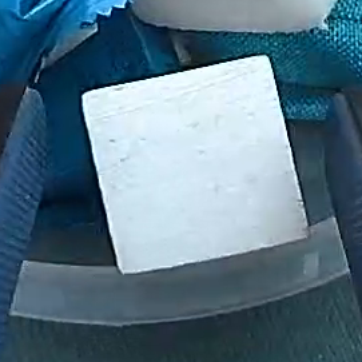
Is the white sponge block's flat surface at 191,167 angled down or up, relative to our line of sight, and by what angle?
down by 3°
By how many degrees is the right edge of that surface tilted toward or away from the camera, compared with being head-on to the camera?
toward by 2°
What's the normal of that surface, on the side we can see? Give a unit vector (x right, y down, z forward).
(-0.05, 0.06, -1.00)
